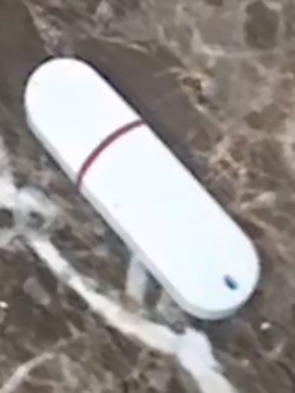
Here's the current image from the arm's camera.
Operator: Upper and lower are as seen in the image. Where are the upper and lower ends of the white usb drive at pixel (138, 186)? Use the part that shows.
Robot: (37, 69) and (241, 306)
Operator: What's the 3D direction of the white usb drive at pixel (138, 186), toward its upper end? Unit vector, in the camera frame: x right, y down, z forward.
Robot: x=-0.66, y=-0.72, z=0.21
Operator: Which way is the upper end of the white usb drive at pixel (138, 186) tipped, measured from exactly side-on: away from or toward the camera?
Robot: Away.
